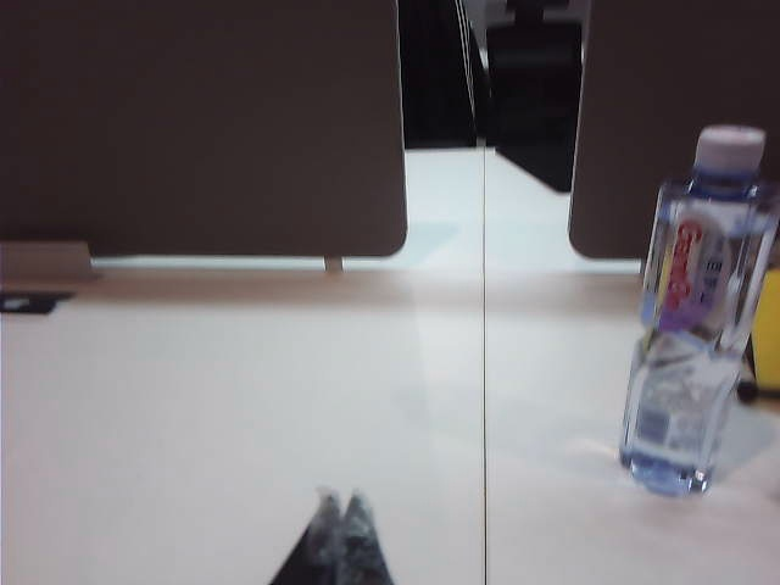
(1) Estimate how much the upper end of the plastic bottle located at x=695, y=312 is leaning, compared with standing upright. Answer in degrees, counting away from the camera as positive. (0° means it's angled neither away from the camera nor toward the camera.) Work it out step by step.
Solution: Ends: upper x=733, y=126; lower x=658, y=492
Axis, lower to upper (right, down, forward): (-0.07, -0.89, -0.46)
Up: (-0.05, -0.90, -0.44)
Result: -1
